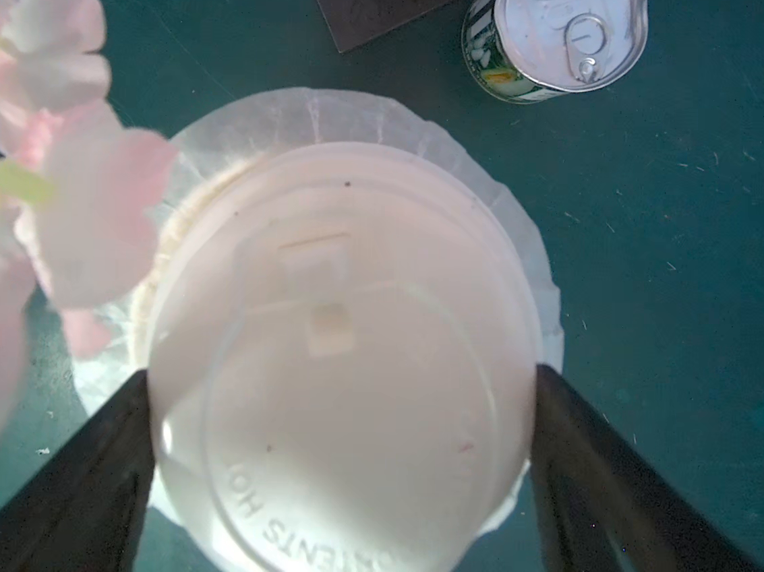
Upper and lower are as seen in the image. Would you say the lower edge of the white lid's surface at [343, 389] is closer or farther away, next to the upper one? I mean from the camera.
Farther away

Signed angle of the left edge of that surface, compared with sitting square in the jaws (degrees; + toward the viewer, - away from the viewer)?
2

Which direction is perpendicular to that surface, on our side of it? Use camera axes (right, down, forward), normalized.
[0.15, 0.18, -0.97]

